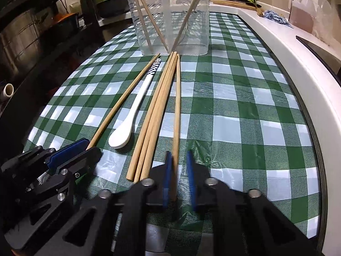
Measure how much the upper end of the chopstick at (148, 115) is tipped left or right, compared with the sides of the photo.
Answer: right by 18 degrees
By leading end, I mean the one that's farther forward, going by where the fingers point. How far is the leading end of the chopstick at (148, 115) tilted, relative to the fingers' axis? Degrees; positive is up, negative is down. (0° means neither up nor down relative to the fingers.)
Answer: 39
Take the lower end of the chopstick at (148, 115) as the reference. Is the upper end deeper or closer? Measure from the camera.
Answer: deeper
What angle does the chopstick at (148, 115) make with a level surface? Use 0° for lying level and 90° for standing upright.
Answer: 0 degrees
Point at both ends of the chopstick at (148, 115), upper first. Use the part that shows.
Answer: (172, 53) and (129, 180)
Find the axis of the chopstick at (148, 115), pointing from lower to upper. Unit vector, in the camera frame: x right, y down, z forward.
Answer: (0.17, -0.82, 0.54)
